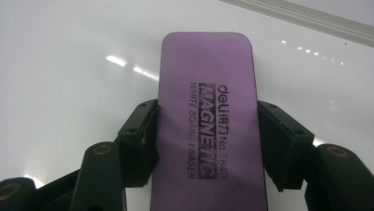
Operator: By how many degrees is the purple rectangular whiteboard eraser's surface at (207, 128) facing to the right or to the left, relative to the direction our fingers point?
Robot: 3° left
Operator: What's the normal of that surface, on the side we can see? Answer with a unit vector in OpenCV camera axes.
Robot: (-0.04, -0.25, -0.97)
